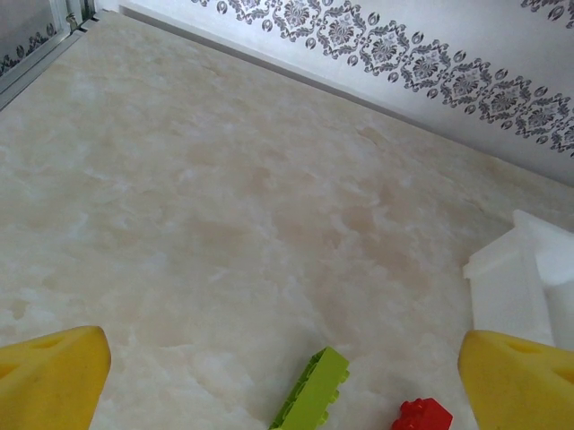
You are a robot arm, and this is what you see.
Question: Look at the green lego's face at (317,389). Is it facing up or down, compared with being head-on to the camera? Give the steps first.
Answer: Normal (right, down, forward): x=0.30, y=-0.56, z=-0.78
Result: up

